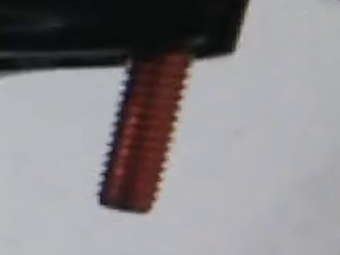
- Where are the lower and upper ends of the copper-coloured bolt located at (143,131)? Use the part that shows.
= (126,210) and (161,48)
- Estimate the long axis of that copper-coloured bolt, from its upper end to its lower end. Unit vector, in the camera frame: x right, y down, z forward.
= [-0.18, 0.96, 0.22]
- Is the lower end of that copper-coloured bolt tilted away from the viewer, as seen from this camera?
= yes
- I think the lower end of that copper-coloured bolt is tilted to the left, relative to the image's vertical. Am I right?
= yes
